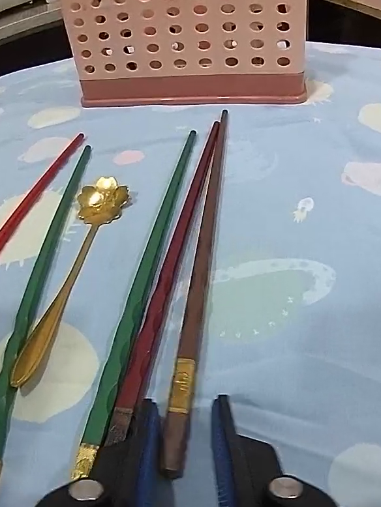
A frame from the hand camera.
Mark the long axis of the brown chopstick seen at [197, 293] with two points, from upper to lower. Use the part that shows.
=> [226, 109] and [167, 477]
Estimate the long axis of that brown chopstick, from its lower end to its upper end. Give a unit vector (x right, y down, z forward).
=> (0.13, -0.69, 0.71)
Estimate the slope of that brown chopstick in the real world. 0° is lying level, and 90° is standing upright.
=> 1 degree
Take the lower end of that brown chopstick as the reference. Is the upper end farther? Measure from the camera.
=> yes
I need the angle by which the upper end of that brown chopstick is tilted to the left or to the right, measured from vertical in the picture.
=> right by 9 degrees
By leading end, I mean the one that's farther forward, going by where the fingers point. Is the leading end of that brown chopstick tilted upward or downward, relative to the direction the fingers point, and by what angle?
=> up by 38 degrees
